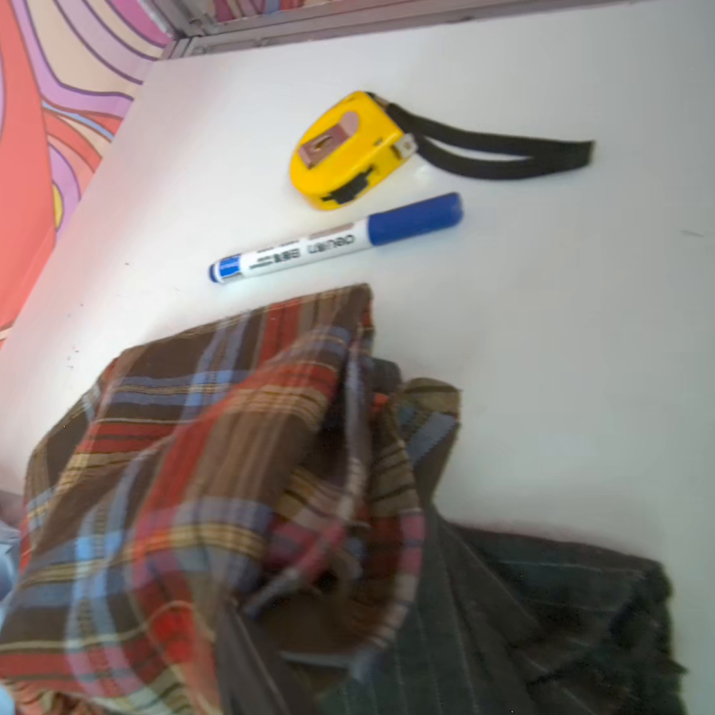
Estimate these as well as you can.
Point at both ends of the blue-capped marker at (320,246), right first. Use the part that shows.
(462,208) and (209,277)
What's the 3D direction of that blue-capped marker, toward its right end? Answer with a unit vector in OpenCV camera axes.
x=0.94, y=-0.06, z=-0.33
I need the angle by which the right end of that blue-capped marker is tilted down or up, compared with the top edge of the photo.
up by 15 deg
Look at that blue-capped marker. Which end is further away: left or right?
left
